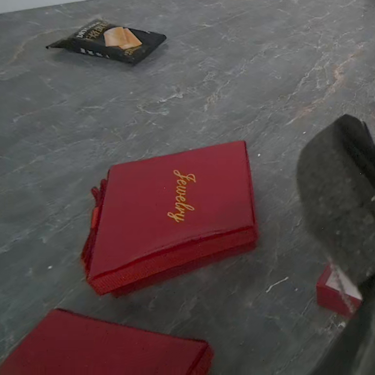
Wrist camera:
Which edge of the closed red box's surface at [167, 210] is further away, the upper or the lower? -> Upper
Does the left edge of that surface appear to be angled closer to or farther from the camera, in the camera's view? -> Farther
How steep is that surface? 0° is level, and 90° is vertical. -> 1 degree
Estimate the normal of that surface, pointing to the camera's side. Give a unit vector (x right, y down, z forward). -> (-0.24, -0.62, -0.75)
